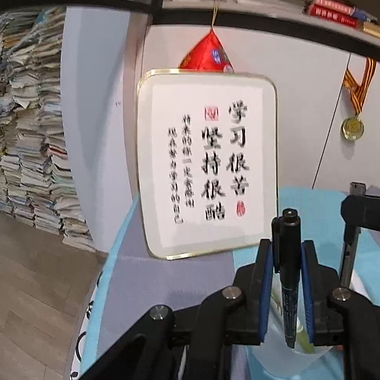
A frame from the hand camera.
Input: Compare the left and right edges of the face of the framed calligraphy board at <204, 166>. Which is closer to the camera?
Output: The left edge.
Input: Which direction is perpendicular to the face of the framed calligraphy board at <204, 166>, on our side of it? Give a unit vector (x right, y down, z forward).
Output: (0.11, 0.15, -0.98)
